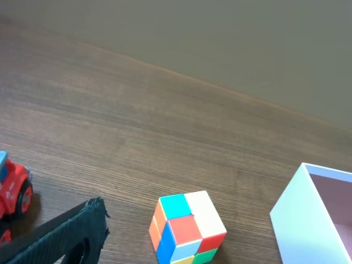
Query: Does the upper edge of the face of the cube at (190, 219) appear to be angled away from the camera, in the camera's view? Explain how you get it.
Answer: Normal (right, down, forward): (0.24, -0.78, -0.58)
Result: yep
